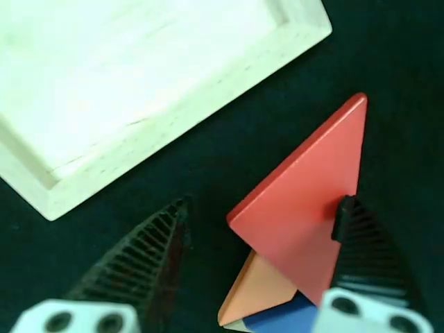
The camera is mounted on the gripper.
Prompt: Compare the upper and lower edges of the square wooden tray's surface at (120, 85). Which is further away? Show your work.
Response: Normal (right, down, forward): (0.07, 0.40, -0.91)
Result: The lower edge.

